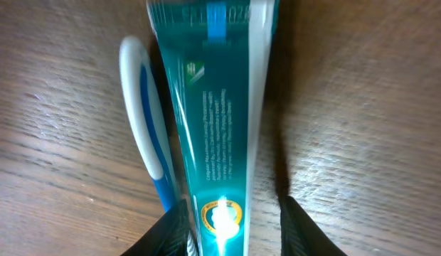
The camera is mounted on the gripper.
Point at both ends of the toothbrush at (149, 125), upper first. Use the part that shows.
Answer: (127, 36) and (170, 209)
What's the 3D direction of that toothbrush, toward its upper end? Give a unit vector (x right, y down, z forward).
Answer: (-0.13, -0.93, -0.34)
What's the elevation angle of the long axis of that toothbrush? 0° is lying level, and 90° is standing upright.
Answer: 6 degrees.
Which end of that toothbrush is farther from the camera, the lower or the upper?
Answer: The lower end.
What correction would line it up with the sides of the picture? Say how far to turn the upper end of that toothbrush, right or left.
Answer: Turn it right by 14 degrees.
